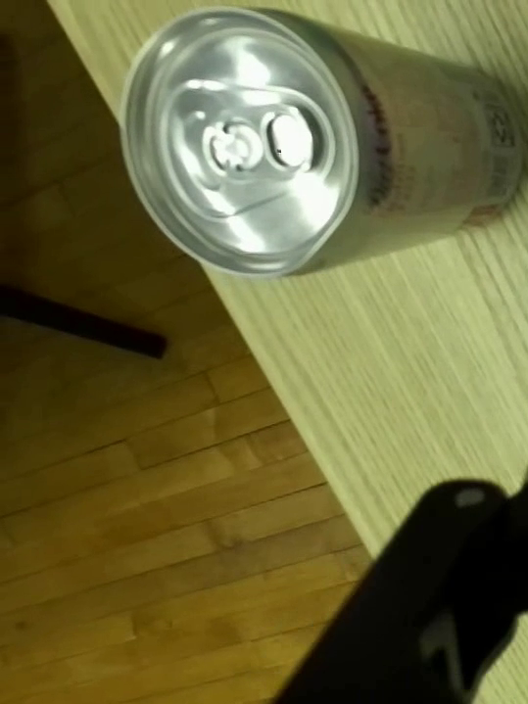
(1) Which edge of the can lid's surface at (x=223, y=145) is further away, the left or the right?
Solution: The left edge
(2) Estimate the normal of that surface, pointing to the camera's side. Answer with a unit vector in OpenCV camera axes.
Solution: x=-0.57, y=0.28, z=-0.78
